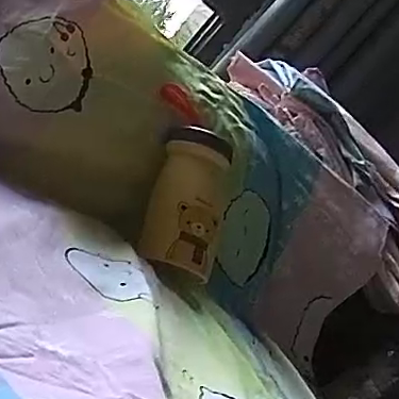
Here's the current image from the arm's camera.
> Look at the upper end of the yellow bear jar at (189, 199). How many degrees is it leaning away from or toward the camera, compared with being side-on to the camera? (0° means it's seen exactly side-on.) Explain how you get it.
Ends: upper (205, 126); lower (171, 273)
Axis, lower to upper (right, down, forward): x=0.25, y=-0.89, z=0.39
Result: 23° away from the camera.
